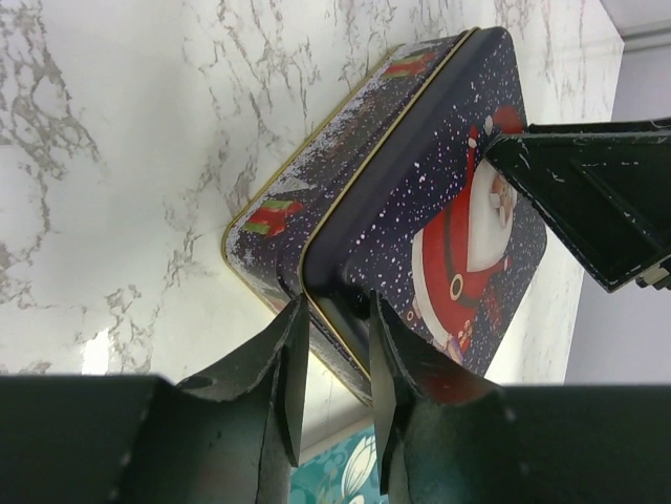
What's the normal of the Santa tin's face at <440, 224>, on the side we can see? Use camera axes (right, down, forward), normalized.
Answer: x=0.71, y=0.13, z=-0.69
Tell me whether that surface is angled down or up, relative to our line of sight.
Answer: Down.
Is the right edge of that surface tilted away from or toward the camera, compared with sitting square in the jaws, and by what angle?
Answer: 46 degrees away from the camera.
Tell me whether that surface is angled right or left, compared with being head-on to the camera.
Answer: Right.
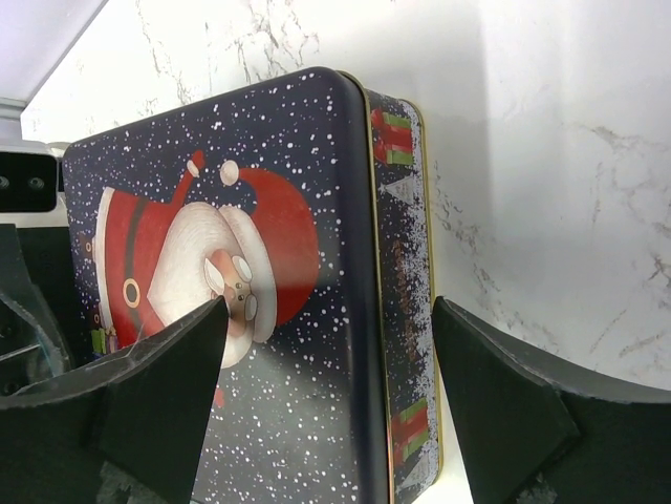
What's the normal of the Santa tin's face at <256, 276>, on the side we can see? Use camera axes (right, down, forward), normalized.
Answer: x=-0.54, y=0.10, z=-0.84
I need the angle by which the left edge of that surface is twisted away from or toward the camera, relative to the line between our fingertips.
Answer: 33 degrees away from the camera.
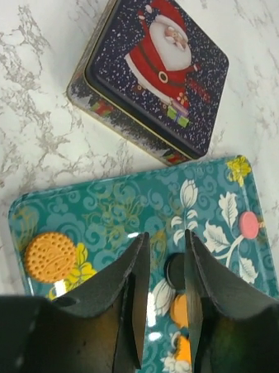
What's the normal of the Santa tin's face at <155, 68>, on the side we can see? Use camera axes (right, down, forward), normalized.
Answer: x=0.57, y=-0.14, z=-0.81
